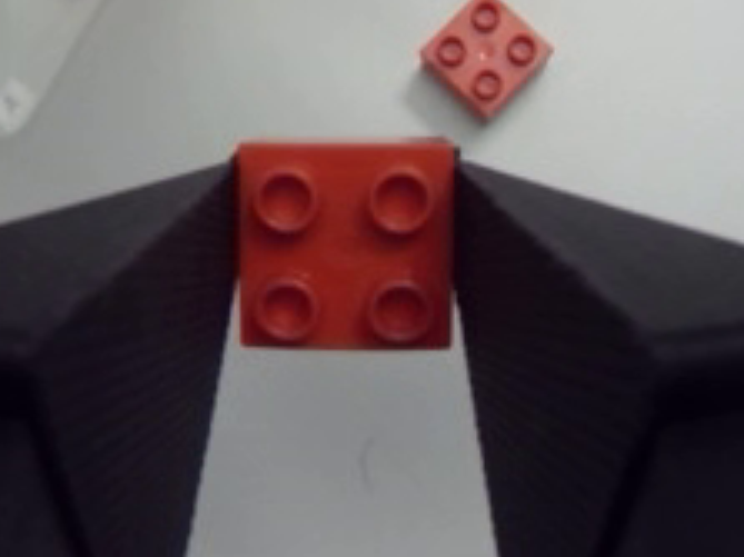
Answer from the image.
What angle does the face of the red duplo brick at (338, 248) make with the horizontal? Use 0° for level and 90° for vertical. 11°
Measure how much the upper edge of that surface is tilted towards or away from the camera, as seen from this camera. 11° towards
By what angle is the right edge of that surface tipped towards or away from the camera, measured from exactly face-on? 3° towards
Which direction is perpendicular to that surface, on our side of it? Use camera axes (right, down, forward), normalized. [-0.01, 0.23, -0.97]
